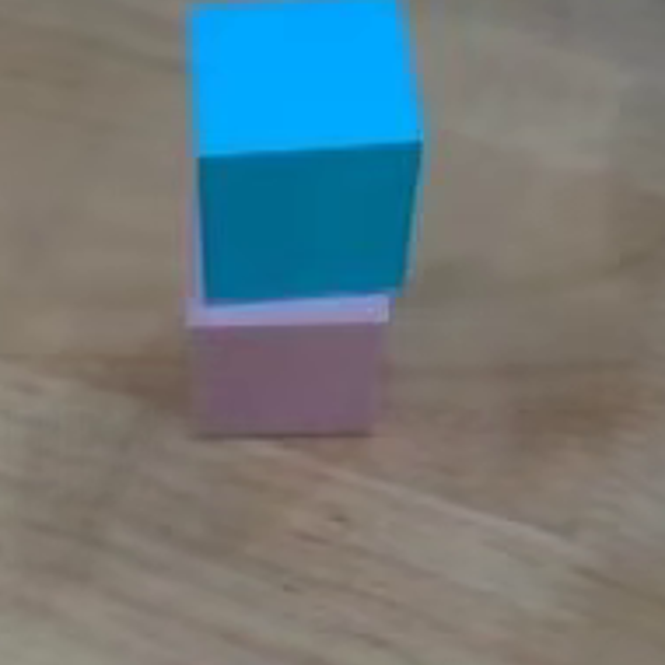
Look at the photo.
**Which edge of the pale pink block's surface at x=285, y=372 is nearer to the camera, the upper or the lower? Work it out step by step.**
Normal (right, down, forward): x=0.04, y=0.78, z=-0.63
Result: Upper

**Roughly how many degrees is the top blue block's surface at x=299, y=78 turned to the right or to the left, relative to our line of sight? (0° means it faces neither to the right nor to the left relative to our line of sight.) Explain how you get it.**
Normal (right, down, forward): x=0.03, y=-0.63, z=-0.77
Result: 0°

